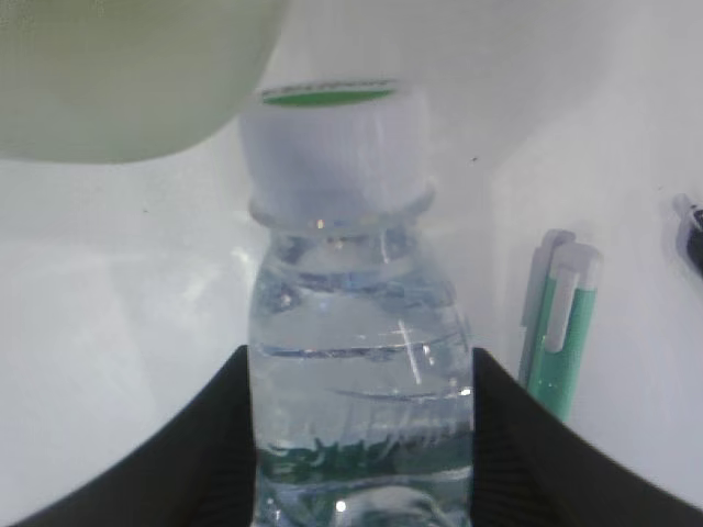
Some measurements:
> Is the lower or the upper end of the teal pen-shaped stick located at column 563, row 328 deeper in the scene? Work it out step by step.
Ends: upper column 580, row 244; lower column 545, row 415
Axis, lower to upper (right, down, forward): x=0.03, y=-0.92, z=-0.40
Result: lower
